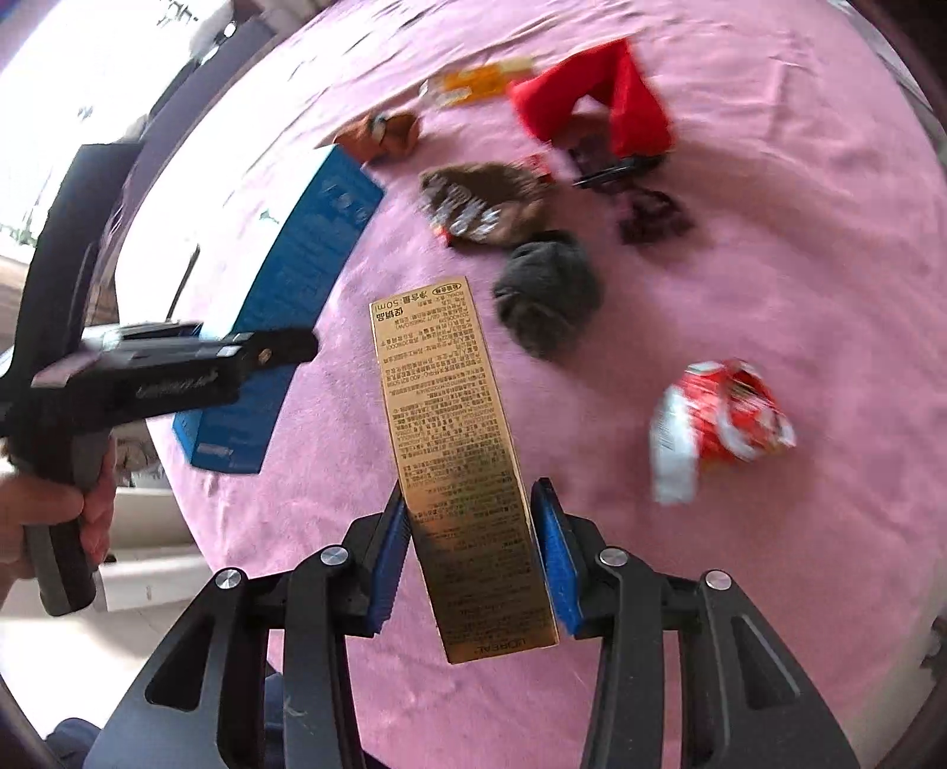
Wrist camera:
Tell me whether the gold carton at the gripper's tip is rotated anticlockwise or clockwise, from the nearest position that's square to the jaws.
anticlockwise

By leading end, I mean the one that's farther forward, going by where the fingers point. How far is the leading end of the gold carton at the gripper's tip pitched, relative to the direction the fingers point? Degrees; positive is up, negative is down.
62

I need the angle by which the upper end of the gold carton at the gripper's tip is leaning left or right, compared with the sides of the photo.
13 degrees left

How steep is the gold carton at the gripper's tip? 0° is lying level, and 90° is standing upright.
1 degree

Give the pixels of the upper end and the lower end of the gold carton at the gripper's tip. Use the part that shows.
(414, 285) and (501, 659)

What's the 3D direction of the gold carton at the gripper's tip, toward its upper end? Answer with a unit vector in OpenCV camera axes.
[-0.23, -0.94, 0.26]

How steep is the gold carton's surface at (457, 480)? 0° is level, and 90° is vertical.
13 degrees

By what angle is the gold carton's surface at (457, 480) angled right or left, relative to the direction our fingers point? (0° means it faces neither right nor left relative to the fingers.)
7 degrees left

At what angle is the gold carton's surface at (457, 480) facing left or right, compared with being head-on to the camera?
9 degrees left

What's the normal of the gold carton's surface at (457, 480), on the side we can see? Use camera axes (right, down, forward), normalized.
[-0.10, -0.24, -0.96]

